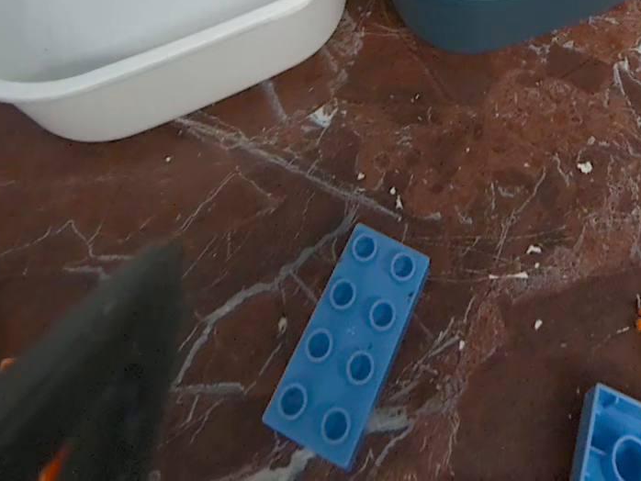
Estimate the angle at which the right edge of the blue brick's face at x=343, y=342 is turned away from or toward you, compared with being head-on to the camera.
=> toward by 4 deg
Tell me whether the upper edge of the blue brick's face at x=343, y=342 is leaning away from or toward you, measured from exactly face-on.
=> away
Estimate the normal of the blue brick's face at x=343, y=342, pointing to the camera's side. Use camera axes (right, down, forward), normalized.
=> x=-0.09, y=-0.31, z=-0.95
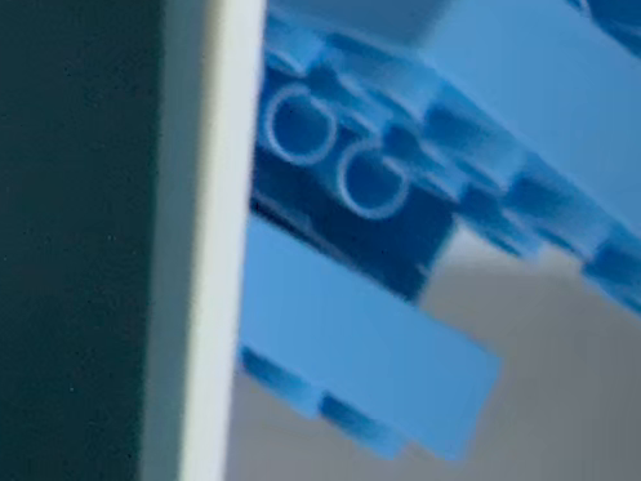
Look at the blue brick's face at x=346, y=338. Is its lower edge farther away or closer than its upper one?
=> farther away
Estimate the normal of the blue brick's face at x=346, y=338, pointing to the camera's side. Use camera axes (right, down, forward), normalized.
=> x=0.69, y=0.37, z=-0.63
